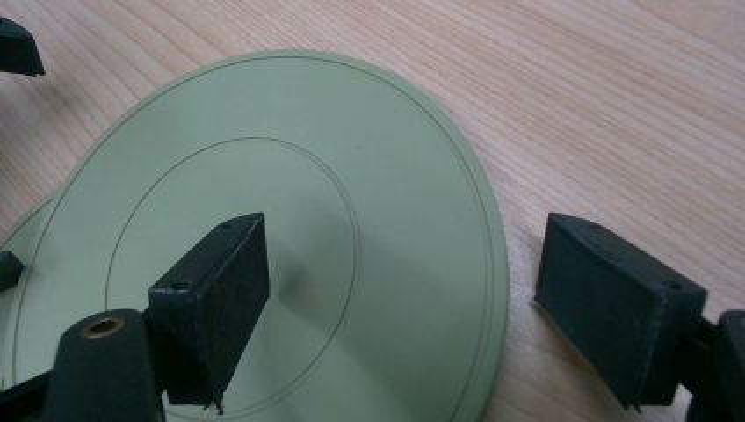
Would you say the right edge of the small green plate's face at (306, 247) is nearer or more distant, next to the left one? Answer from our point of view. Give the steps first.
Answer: Normal (right, down, forward): (-0.20, -0.31, -0.93)
Result: Nearer
